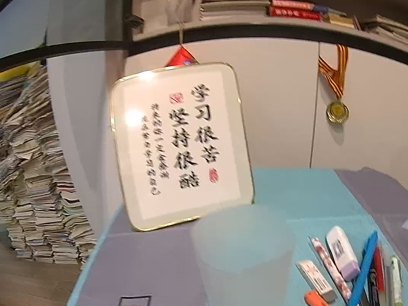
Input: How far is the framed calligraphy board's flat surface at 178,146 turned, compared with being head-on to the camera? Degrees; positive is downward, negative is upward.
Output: -9
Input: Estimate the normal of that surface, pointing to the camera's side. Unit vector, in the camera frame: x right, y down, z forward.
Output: [0.09, -0.13, -0.99]
